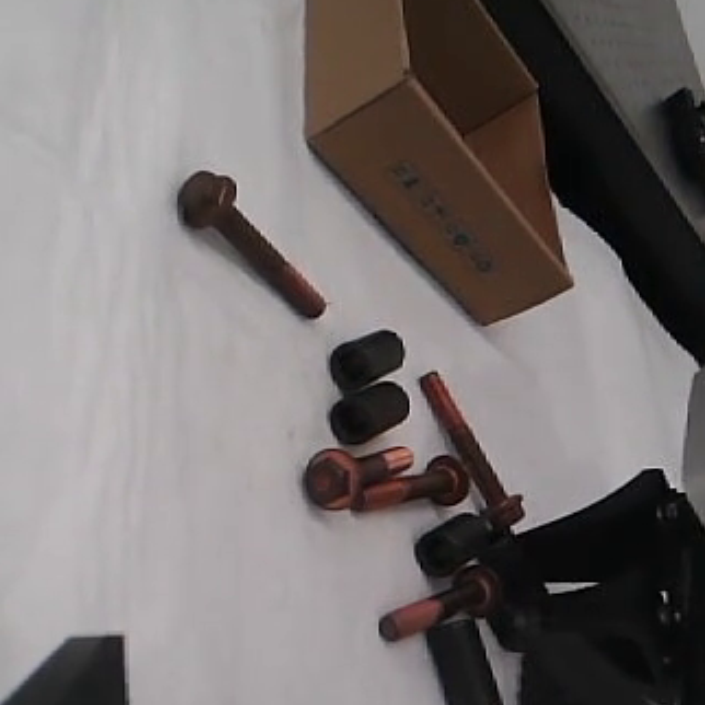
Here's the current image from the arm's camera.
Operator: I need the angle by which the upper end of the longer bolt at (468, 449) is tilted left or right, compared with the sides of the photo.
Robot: left by 30°
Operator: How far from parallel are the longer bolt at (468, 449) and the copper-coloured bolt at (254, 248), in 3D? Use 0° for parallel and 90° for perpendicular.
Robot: 51°
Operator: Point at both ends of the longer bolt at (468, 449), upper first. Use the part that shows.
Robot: (425, 374) and (512, 525)
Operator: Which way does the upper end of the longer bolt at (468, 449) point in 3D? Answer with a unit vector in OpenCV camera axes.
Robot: (-0.50, -0.87, 0.03)
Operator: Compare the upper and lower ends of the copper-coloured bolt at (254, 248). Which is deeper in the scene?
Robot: lower
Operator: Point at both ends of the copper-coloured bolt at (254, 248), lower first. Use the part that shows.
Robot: (320, 314) and (187, 180)
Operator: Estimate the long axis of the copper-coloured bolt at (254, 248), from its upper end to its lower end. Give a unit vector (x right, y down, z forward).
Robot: (0.47, 0.47, 0.74)
